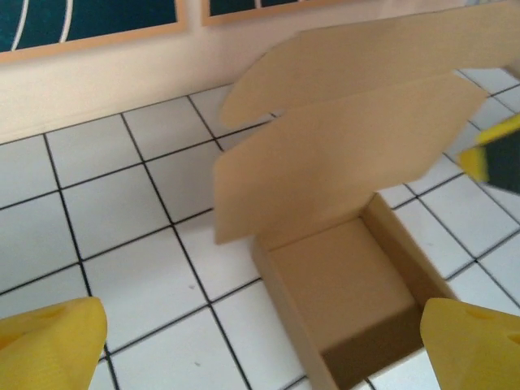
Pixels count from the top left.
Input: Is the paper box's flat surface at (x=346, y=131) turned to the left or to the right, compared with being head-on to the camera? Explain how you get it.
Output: Normal (right, down, forward): [0.39, 0.79, -0.47]
Result: right
